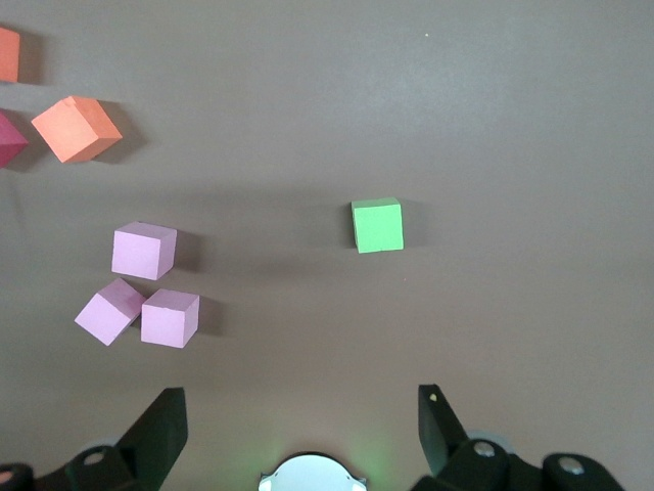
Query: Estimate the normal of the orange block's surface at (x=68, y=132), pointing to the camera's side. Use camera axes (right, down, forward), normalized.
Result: x=-0.04, y=0.27, z=-0.96
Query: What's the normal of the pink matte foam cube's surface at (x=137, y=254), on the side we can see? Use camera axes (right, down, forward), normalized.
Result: x=-0.03, y=0.25, z=-0.97
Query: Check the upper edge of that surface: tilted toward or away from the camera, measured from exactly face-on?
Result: toward the camera
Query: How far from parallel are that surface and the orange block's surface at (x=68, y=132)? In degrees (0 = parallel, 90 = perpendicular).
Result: 1°
